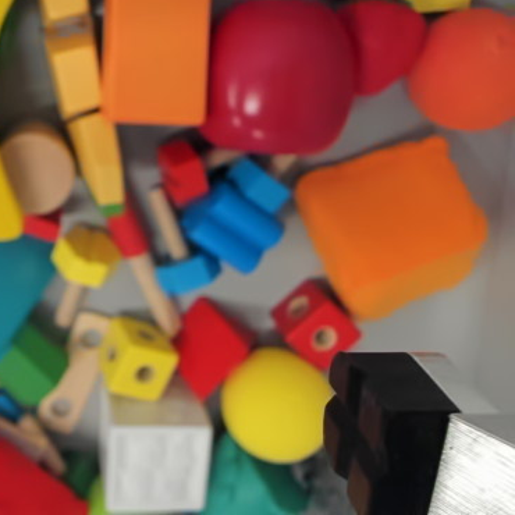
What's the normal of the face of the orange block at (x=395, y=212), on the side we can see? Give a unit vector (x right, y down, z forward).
(0.12, -0.21, -0.97)
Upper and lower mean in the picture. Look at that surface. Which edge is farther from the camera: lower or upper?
the upper edge
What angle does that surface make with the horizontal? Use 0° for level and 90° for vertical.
36 deg
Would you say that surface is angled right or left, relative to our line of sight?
right
